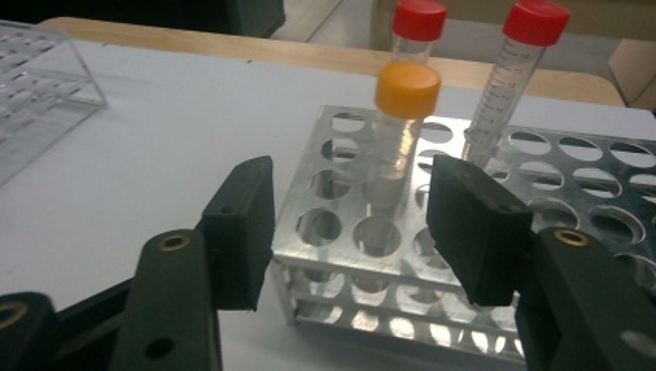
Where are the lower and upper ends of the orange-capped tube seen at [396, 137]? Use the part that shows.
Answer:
[378, 207] and [415, 62]
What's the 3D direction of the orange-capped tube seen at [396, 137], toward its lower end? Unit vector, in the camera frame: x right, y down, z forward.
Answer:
x=-0.05, y=0.68, z=0.74
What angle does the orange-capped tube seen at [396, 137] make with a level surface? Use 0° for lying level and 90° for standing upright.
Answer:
86 degrees.
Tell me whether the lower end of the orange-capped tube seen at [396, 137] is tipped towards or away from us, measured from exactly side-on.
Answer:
Away.
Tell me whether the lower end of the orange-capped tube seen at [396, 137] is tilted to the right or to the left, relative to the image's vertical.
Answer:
Left.
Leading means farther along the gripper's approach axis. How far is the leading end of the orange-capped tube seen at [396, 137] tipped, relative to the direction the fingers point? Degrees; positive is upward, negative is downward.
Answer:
-60
